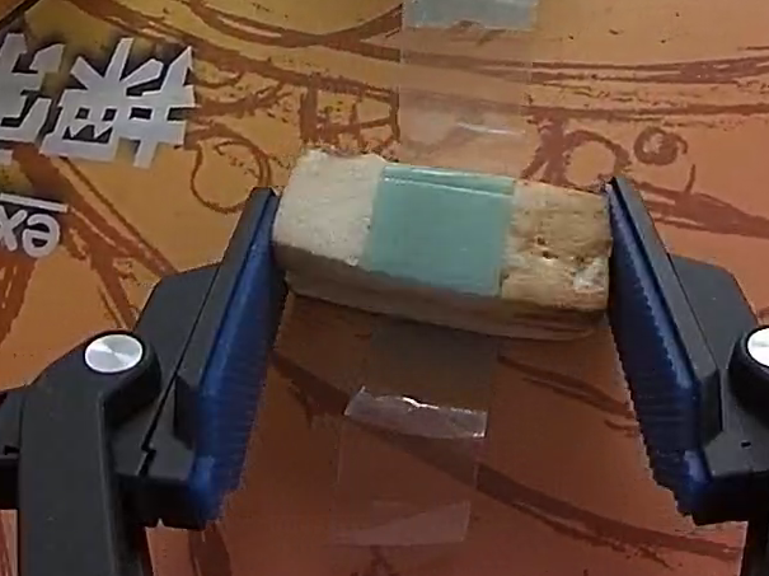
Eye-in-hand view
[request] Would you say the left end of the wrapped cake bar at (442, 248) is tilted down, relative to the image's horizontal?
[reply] no
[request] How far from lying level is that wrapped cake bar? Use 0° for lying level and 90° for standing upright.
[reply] 2°
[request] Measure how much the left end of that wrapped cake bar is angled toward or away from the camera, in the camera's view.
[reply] 5° away
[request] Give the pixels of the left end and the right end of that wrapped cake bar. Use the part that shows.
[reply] (275, 216) and (611, 272)
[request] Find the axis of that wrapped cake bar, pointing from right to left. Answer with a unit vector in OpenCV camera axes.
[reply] [-0.97, -0.18, 0.14]
